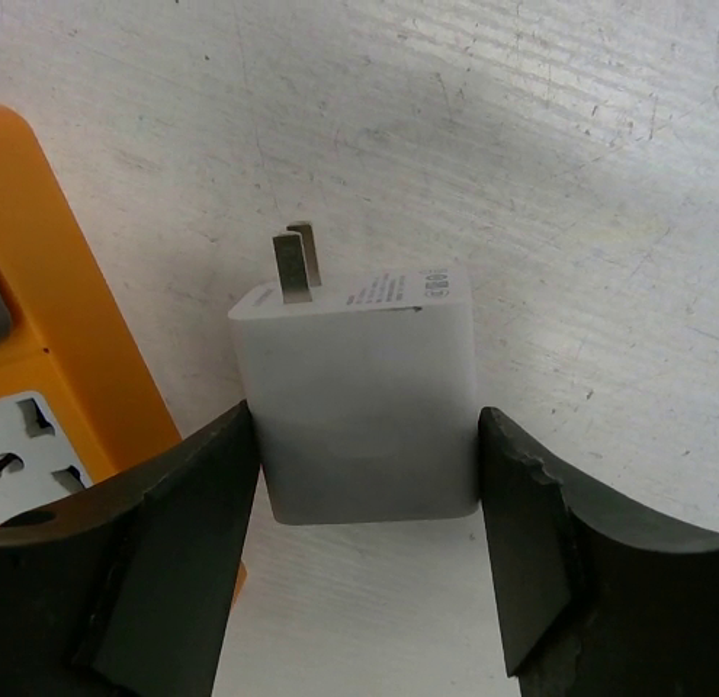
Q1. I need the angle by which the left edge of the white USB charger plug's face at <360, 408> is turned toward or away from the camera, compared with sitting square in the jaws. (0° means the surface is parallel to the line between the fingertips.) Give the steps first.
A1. Normal (right, down, forward): [-0.11, 0.36, -0.93]
Line between the fingertips: [1.00, 0.01, -0.06]
Result: away from the camera by 3 deg

